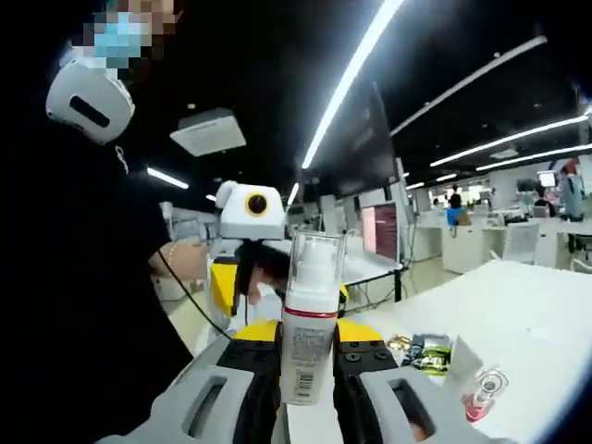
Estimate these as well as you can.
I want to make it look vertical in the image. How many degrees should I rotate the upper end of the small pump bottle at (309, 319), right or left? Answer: Turn it left by 7 deg
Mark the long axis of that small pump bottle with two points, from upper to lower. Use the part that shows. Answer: (319, 232) and (297, 404)
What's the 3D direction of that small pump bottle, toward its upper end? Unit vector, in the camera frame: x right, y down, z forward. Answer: (0.10, -0.99, 0.02)
